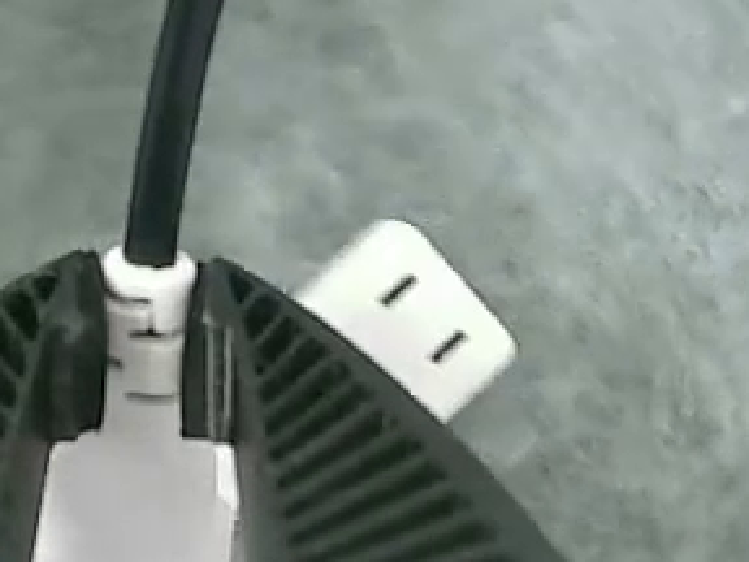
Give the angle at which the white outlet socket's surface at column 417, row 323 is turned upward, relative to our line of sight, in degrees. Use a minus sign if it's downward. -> -2
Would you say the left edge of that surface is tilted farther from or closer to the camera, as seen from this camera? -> closer
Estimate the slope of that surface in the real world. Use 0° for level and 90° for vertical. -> 4 degrees
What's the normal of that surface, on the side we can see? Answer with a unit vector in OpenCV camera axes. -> [0.26, 0.01, -0.97]
